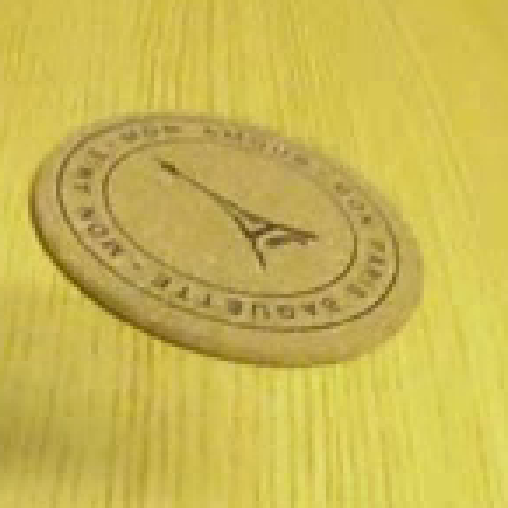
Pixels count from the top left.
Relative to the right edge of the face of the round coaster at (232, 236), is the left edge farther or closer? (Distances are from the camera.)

Closer

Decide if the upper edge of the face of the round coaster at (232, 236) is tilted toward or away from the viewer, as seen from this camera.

Away

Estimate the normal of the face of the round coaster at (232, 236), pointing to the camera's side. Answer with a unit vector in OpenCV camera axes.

[0.27, -0.74, -0.62]

